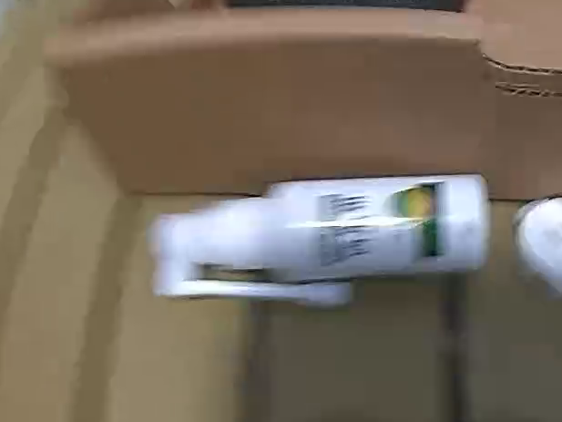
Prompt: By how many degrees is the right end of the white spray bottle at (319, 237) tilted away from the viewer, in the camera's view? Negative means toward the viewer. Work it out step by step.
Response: Ends: right (489, 218); left (153, 262)
Axis, left to right (right, down, forward): x=0.95, y=-0.11, z=-0.28
Result: -14

